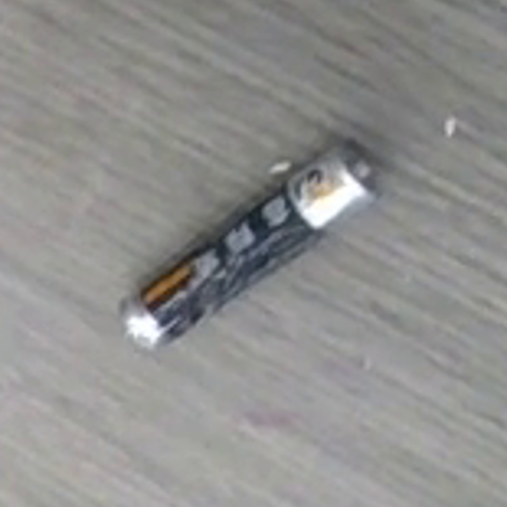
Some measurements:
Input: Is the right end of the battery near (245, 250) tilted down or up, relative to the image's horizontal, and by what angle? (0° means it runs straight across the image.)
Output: 36 degrees up
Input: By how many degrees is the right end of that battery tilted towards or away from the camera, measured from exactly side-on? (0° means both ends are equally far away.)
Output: 18 degrees towards the camera
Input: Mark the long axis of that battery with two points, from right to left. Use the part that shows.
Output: (369, 160) and (128, 335)
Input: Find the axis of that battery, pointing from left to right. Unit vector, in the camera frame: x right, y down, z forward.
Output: [0.75, -0.58, -0.31]
